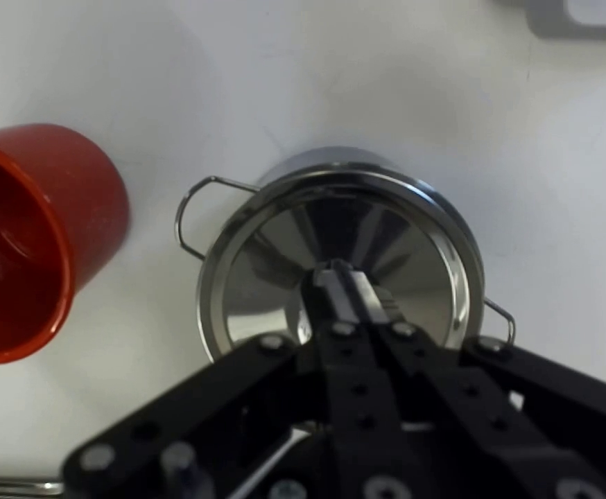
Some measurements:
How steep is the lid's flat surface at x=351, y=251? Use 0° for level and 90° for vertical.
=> 4°
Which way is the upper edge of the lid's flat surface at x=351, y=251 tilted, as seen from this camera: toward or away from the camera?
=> toward
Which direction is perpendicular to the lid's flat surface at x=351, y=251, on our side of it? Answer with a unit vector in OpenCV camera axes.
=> [0.03, 0.32, -0.95]
